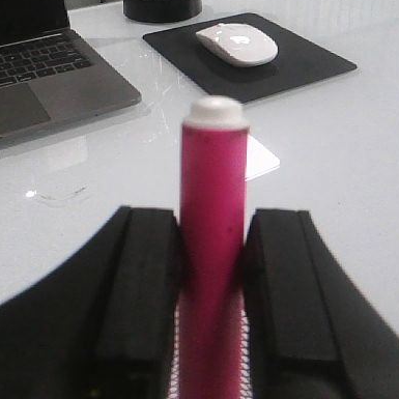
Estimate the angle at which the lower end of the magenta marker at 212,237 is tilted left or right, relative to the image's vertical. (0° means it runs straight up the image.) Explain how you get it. Ends: lower 211,398; upper 212,96
Result: 0°
